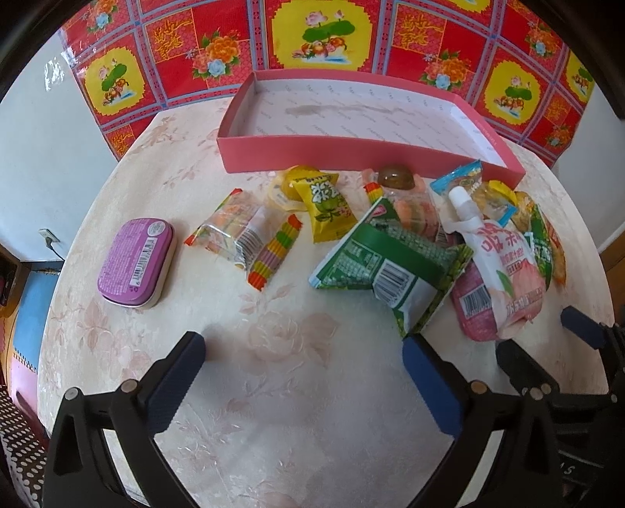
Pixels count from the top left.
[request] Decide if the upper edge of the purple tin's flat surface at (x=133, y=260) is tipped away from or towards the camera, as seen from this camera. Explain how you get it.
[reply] Normal (right, down, forward): x=0.09, y=-0.51, z=-0.85
Result: Away
